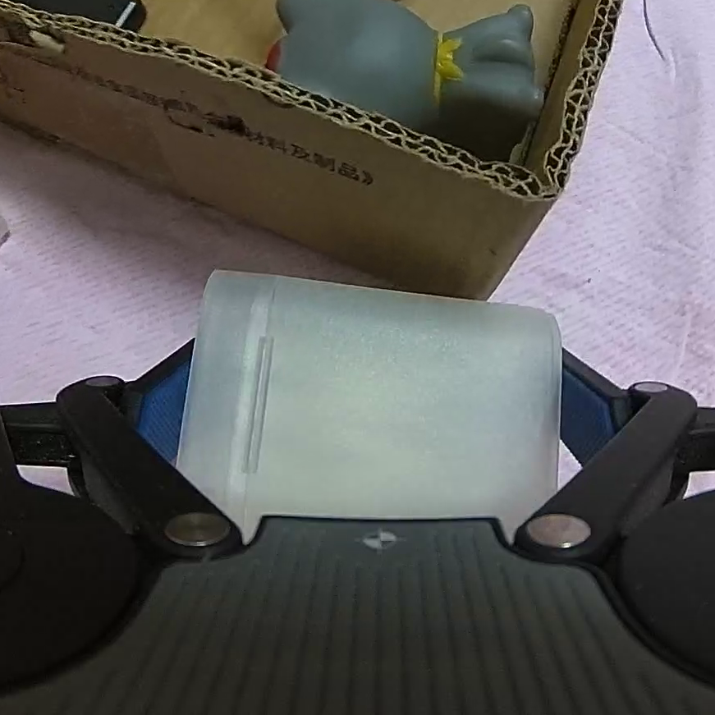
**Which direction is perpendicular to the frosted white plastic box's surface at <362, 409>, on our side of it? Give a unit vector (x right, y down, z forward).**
(0.10, -0.19, -0.98)

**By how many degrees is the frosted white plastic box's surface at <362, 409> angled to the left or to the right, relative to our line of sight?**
To the right by 6 deg.

